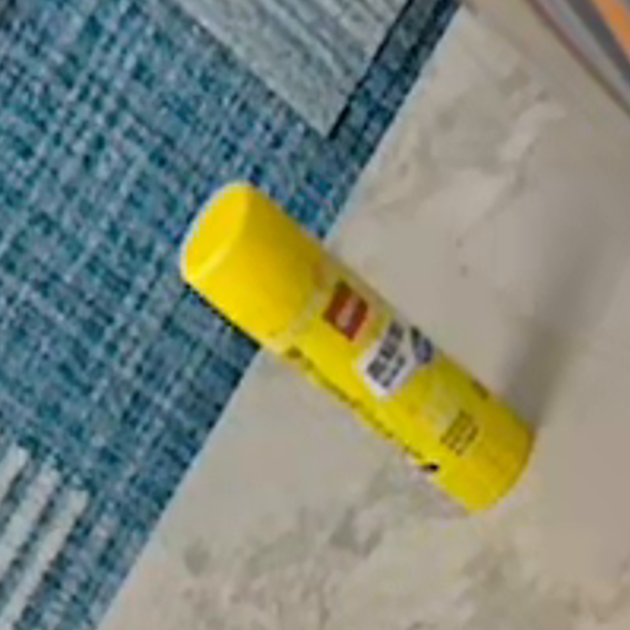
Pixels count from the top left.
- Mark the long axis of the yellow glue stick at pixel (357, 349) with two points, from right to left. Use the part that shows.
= (515, 477) and (196, 220)
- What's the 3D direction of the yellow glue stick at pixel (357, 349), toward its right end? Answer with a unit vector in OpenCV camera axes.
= x=0.73, y=0.54, z=0.42
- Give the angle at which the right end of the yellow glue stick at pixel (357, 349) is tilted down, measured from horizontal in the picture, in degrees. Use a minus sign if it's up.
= 39
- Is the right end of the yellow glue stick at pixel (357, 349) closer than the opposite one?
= No.
